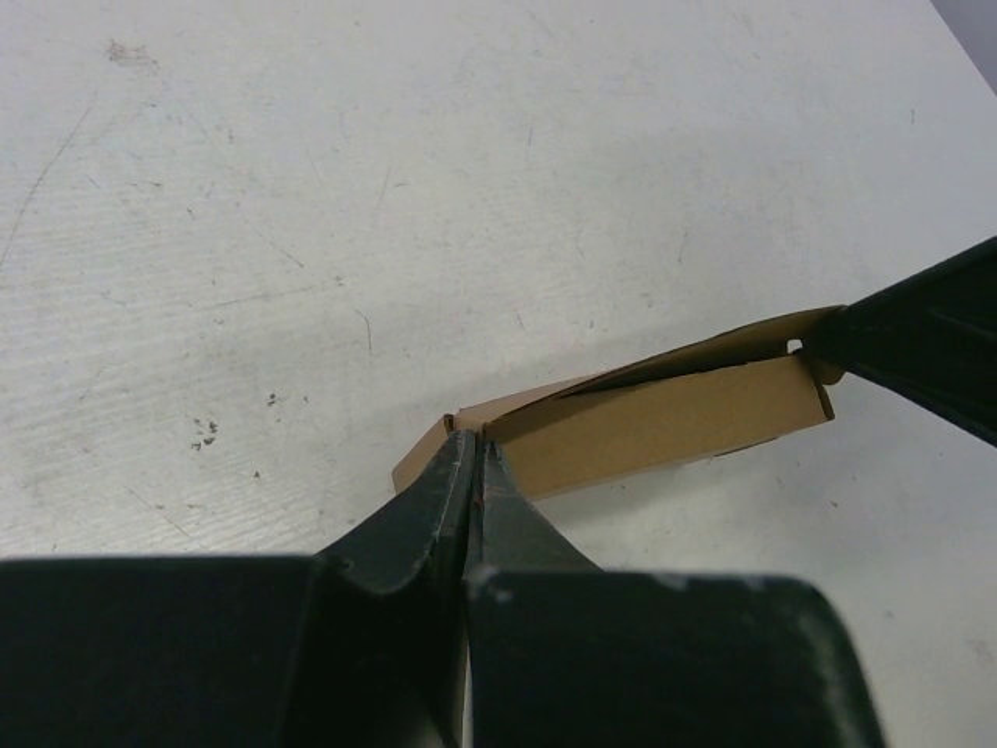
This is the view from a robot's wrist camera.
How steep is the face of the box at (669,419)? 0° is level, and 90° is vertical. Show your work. Normal (right, down, forward): x=0.33, y=-0.07, z=-0.94
Up: x=0.32, y=-0.35, z=-0.88
Result: 17°
